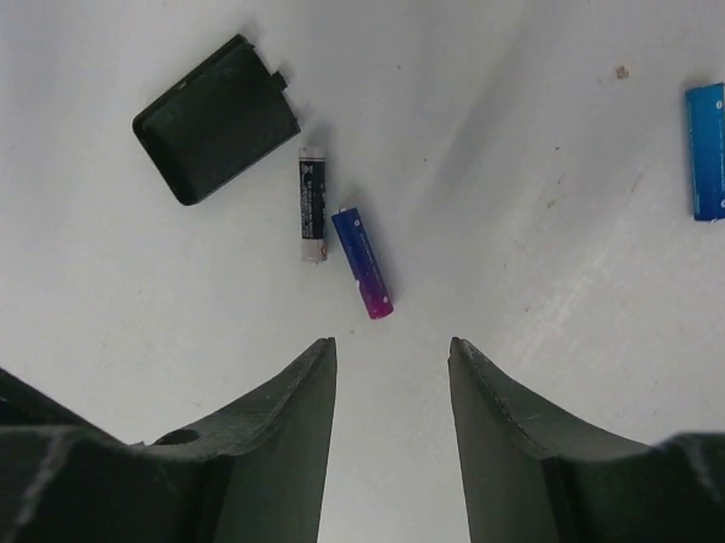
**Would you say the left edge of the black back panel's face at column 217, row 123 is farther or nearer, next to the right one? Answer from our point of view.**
farther

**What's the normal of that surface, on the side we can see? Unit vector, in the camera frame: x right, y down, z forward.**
[-0.20, 0.23, -0.95]

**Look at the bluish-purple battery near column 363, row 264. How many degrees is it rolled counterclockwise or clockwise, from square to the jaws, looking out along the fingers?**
24° counterclockwise

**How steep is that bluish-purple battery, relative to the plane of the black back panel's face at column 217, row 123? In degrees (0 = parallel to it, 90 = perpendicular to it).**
3°

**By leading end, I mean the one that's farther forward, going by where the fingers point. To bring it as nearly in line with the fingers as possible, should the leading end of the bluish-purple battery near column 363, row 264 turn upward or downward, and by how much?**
turn it 50° downward

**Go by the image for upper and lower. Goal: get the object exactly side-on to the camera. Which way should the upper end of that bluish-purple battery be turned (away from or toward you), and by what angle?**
turn it 6° away from me

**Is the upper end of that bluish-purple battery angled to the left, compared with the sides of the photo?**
yes

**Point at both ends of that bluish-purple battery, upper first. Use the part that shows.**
column 343, row 209 and column 382, row 318

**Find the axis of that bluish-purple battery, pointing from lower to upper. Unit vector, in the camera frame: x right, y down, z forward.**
[-0.33, -0.94, -0.11]

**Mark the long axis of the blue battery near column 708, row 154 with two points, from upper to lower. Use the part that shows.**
column 704, row 84 and column 712, row 221

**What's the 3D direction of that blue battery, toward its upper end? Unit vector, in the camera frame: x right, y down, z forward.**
[-0.24, -0.95, -0.18]

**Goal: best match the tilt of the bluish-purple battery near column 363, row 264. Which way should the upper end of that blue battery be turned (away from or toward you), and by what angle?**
0°

